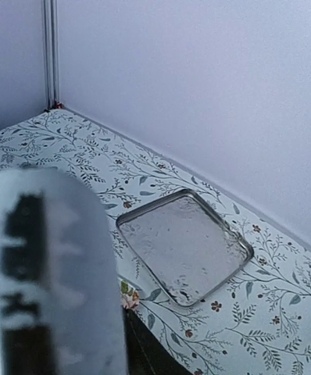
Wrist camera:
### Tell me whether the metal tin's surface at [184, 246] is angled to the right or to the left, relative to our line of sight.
Right.

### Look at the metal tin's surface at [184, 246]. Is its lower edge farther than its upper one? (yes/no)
No.

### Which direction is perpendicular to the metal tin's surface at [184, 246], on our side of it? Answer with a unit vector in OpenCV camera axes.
(0.20, -0.76, -0.62)

